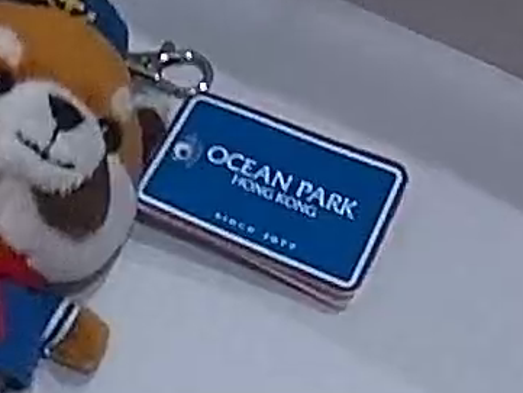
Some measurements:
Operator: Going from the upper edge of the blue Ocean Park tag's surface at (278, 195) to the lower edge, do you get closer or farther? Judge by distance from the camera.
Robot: Closer
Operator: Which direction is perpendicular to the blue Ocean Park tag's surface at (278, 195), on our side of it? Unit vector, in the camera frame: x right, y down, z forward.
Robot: x=0.03, y=-0.55, z=-0.83
